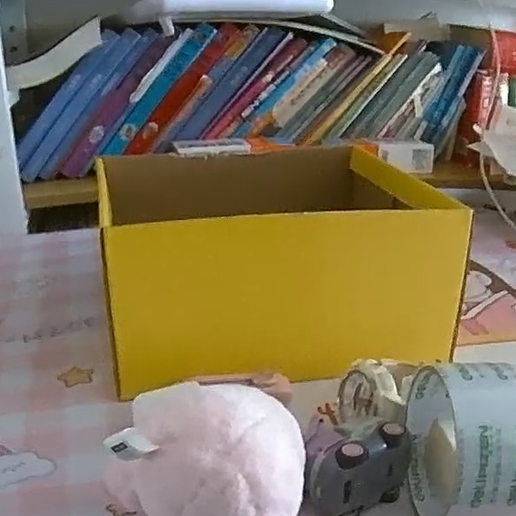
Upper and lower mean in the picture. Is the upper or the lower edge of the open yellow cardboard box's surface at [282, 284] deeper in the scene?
lower
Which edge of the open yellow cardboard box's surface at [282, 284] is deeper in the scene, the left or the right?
right
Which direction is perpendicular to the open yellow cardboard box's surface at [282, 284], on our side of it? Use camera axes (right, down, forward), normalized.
x=0.23, y=0.36, z=-0.90
